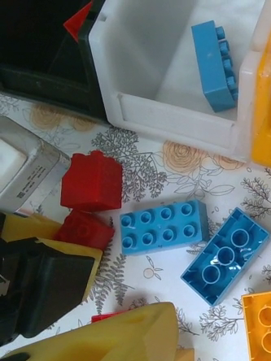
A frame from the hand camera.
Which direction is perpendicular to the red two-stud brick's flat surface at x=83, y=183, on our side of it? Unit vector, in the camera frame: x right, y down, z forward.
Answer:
[-0.49, -0.26, -0.83]
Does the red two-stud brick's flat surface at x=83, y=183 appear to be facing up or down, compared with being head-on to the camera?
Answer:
up
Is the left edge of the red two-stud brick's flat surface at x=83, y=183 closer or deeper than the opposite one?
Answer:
deeper
